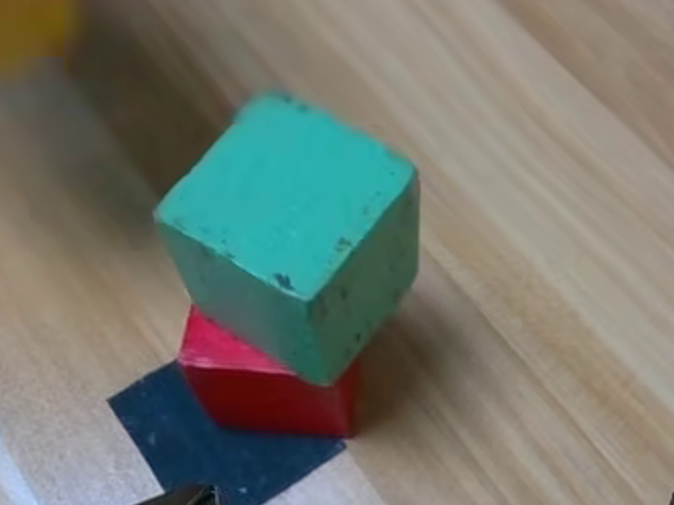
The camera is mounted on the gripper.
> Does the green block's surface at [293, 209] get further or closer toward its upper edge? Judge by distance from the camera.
further
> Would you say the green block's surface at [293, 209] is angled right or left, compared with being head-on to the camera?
left
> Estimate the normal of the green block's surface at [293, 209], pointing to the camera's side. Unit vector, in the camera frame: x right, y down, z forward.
(-0.13, -0.56, -0.82)
